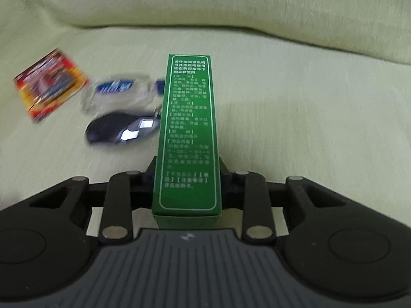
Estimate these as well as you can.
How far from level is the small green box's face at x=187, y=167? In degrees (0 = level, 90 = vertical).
10 deg

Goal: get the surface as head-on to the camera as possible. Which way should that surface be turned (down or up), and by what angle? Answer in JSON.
{"turn": "down", "degrees": 21}

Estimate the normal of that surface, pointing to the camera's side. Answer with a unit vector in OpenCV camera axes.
x=0.03, y=-0.41, z=-0.91

